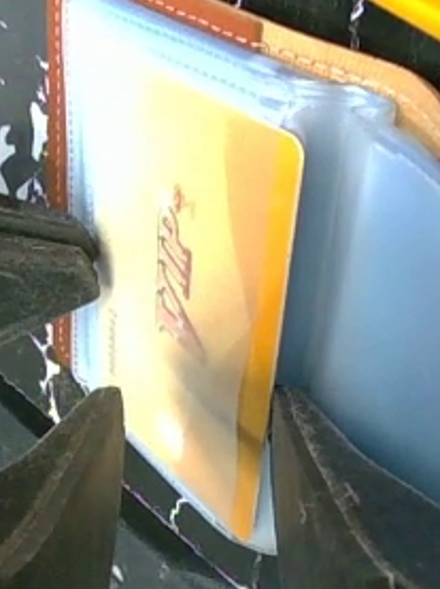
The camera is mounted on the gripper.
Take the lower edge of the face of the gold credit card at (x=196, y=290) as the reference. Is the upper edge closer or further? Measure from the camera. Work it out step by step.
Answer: Normal (right, down, forward): x=-0.75, y=0.32, z=-0.58
Result: closer
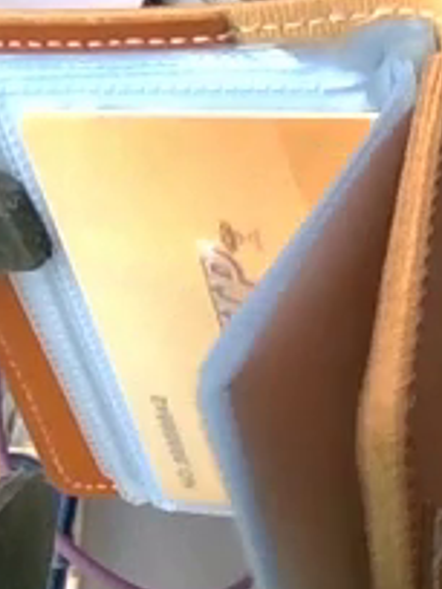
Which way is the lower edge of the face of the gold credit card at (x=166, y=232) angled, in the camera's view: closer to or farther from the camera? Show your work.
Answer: Normal (right, down, forward): x=-0.38, y=0.59, z=-0.71
Result: farther
